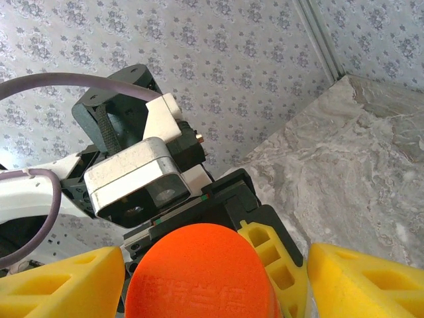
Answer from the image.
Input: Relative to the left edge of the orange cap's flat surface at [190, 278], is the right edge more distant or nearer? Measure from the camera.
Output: nearer
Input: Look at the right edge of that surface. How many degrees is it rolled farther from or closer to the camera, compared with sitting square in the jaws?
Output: closer to the camera by 14°
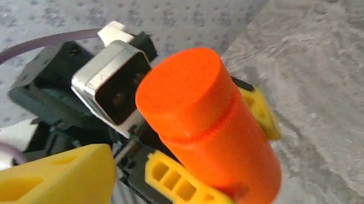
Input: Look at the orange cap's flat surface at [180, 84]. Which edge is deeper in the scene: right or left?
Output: the left edge
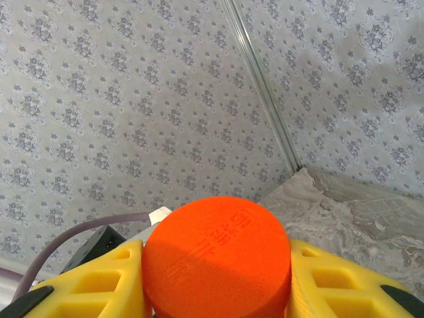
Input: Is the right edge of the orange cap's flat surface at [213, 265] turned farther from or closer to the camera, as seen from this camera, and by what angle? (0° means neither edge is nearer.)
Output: closer to the camera by 5°
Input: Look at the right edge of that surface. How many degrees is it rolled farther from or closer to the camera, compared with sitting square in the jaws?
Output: closer to the camera by 4°
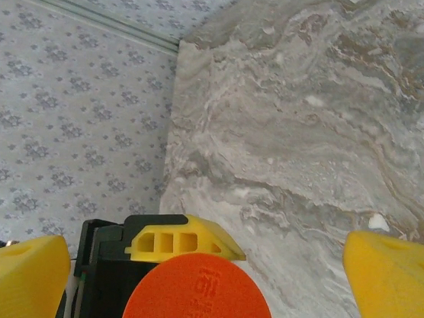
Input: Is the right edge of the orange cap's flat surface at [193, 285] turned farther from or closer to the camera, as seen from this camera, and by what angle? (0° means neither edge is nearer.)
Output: closer to the camera by 4°
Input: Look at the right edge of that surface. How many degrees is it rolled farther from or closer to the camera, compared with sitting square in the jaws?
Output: closer to the camera by 2°
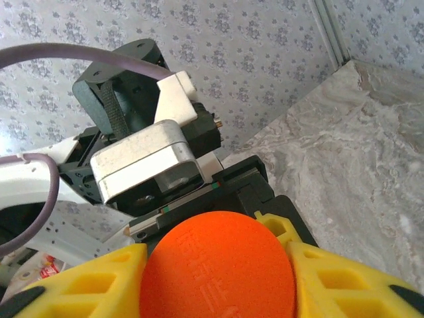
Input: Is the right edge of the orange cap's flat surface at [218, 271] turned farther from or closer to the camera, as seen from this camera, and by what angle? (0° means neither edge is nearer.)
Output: closer to the camera by 7°
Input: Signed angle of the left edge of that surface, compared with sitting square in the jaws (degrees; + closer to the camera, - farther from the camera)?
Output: -7
